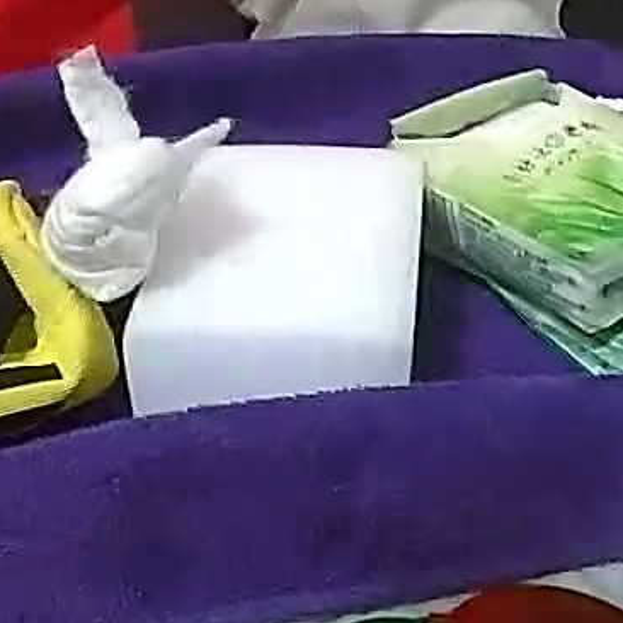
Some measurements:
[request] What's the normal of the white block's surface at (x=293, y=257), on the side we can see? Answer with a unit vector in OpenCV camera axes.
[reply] x=0.01, y=-0.82, z=-0.58
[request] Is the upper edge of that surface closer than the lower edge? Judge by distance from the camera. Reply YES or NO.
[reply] NO
